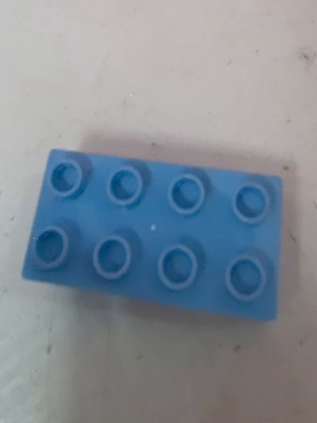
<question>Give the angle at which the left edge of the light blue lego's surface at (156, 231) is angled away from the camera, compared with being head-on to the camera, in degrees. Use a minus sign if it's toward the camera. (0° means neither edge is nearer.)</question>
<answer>8</answer>
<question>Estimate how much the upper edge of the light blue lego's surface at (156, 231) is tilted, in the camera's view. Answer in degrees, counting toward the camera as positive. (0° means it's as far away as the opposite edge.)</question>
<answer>-7</answer>
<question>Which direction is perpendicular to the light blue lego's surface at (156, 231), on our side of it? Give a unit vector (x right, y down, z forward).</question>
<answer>x=-0.13, y=-0.16, z=-0.98</answer>
